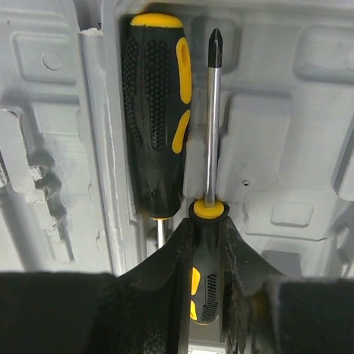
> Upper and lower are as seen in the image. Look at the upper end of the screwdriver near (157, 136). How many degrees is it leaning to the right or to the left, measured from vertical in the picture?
Left by 1 degree
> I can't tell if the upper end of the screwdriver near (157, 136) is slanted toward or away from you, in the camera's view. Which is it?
Toward
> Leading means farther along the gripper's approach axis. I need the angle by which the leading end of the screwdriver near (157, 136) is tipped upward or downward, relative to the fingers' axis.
Up by 72 degrees
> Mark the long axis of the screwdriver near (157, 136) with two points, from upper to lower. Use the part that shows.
(154, 13) and (159, 247)
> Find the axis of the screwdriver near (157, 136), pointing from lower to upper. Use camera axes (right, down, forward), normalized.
x=0.01, y=-0.86, z=-0.51
